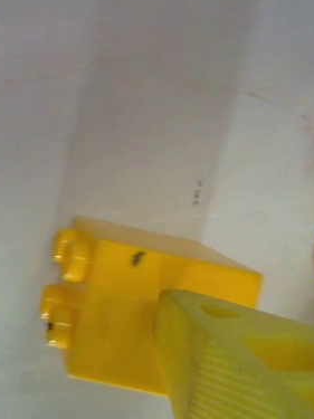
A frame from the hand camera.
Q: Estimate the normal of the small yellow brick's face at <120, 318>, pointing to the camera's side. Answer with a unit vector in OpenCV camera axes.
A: x=0.26, y=0.06, z=-0.96
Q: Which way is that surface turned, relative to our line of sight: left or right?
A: right
